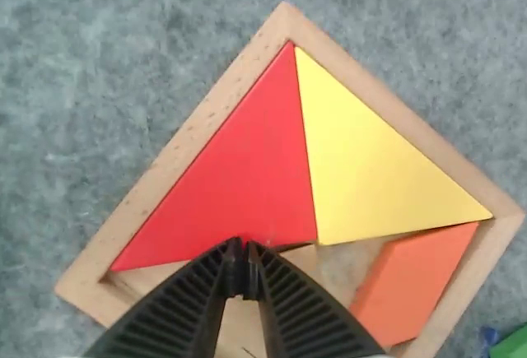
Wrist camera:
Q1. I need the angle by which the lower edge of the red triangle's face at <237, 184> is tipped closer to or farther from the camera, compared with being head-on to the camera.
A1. 1° closer to the camera

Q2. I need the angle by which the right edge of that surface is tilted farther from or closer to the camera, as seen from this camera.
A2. 4° farther from the camera

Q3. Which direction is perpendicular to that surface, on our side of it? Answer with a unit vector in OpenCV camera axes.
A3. x=0.14, y=-0.03, z=-0.99

